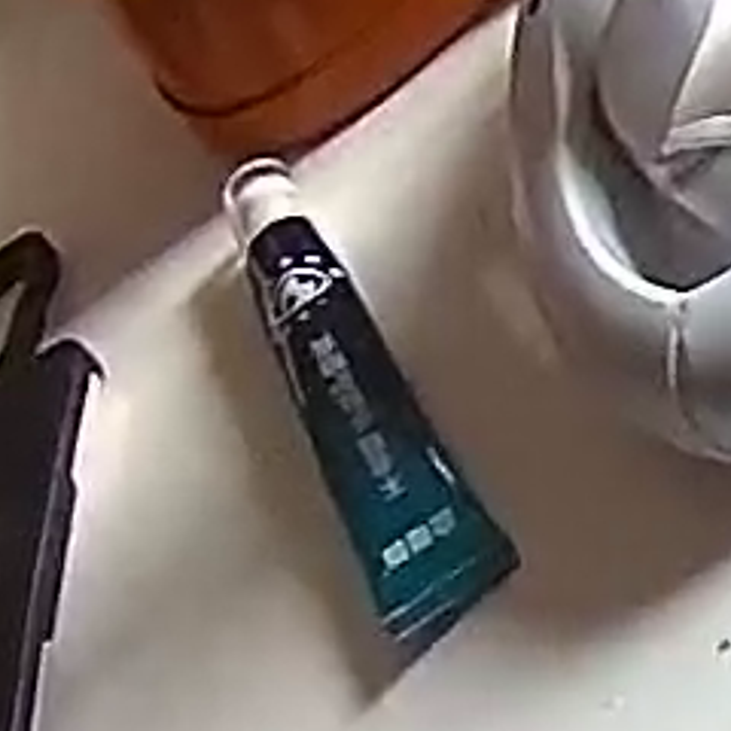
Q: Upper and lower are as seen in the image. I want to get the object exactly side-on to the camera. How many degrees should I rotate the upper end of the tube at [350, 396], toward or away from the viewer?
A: turn it 47 degrees toward the viewer
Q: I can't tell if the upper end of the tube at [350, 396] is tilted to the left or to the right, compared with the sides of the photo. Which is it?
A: left
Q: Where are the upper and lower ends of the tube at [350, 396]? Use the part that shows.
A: [248, 163] and [464, 625]
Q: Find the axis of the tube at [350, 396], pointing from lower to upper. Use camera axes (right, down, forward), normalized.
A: (-0.33, -0.60, 0.73)
